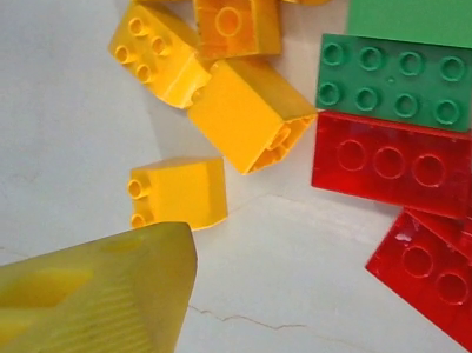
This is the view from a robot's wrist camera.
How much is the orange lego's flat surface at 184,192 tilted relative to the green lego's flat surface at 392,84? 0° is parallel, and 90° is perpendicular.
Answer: 48°.
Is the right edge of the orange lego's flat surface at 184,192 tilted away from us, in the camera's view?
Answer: Yes.
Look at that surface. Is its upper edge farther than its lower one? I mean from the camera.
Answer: No.
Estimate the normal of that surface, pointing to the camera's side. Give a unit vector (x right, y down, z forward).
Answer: [0.23, 0.16, -0.96]
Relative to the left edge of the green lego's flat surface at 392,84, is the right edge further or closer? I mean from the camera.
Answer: Closer.
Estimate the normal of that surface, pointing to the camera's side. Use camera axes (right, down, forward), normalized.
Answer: [-0.56, 0.25, -0.79]
